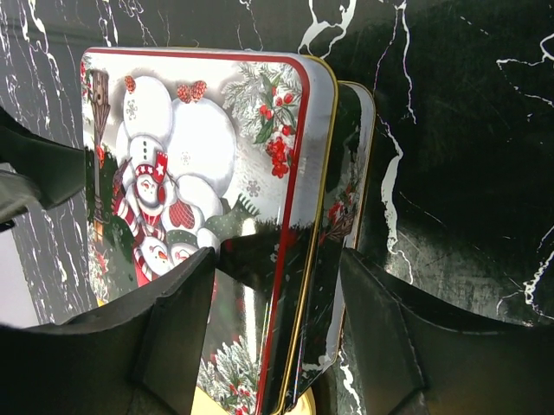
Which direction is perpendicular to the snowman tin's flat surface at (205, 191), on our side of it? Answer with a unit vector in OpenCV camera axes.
[-0.61, 0.15, -0.78]
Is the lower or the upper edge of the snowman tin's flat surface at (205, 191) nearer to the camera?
Upper.
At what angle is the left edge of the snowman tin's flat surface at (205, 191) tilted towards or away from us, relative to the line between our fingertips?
37 degrees away.
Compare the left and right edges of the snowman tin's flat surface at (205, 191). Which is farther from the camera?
Left.
